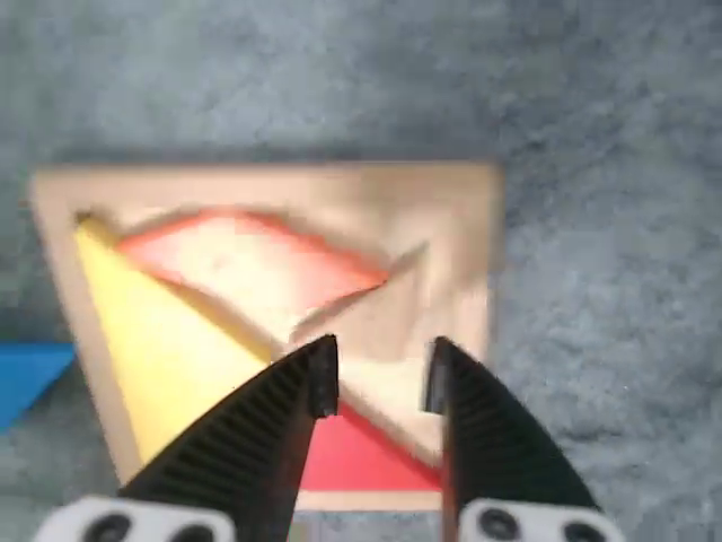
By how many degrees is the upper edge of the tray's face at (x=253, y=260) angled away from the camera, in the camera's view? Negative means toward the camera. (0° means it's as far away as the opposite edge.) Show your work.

Normal (right, down, forward): x=0.02, y=0.40, z=-0.92
Result: -22

